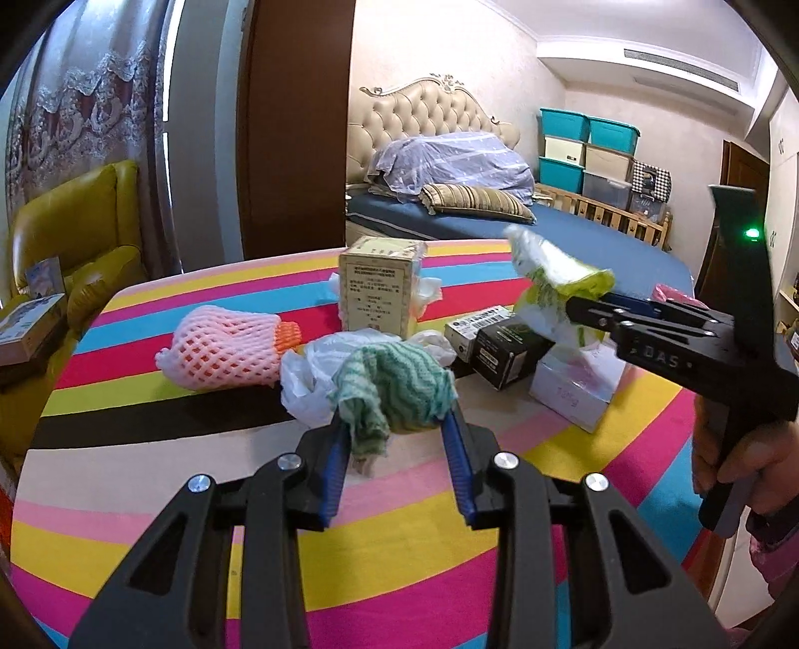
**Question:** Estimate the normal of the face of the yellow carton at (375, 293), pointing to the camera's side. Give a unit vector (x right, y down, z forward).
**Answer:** (-0.14, 0.47, -0.87)

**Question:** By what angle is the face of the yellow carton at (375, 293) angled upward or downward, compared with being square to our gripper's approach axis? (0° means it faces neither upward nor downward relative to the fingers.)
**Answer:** 14° down.

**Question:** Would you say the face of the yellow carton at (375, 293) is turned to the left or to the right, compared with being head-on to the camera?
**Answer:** Left.

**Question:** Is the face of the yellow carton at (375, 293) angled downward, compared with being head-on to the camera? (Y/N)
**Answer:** Y

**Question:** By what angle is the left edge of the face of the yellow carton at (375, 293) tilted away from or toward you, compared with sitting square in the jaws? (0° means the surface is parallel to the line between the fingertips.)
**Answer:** 8° away.

